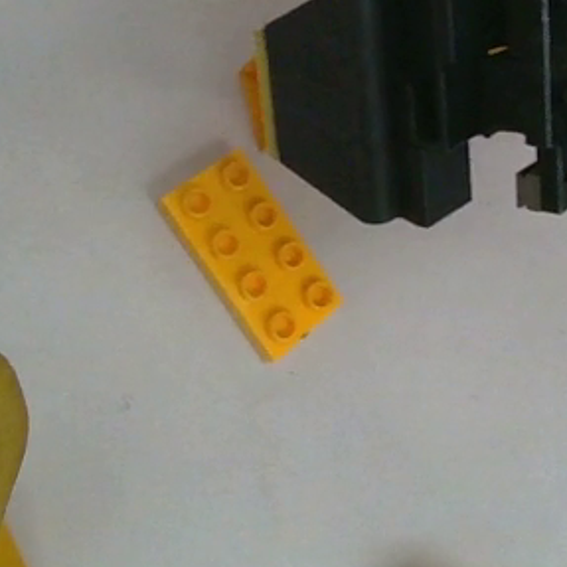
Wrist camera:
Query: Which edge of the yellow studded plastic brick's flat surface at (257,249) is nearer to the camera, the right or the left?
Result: left
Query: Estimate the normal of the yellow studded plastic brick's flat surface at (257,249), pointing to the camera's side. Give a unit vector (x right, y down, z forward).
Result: (0.36, -0.08, -0.93)
